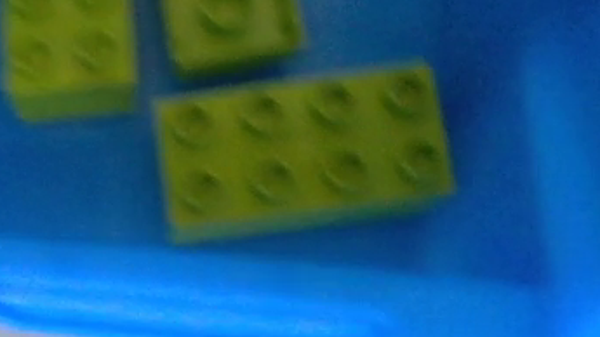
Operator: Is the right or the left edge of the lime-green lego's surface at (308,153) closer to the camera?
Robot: left
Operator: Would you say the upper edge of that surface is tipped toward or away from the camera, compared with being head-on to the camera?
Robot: away
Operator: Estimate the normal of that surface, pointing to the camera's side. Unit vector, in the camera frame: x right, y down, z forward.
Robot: (0.19, -0.30, -0.93)
